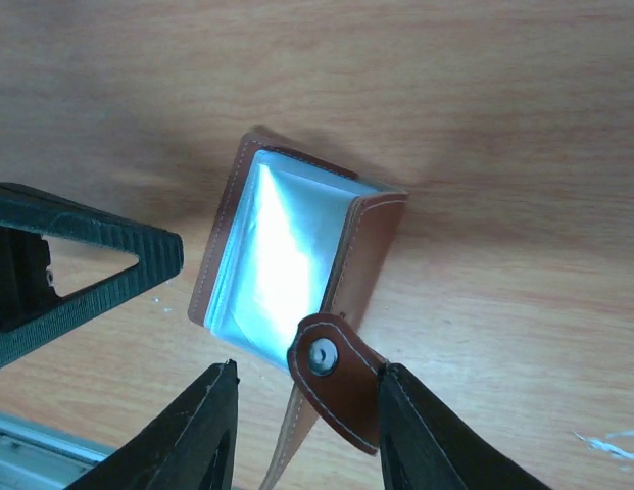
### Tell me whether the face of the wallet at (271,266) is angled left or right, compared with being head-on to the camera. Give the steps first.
Normal (right, down, forward): (-0.45, 0.07, -0.89)
Result: left

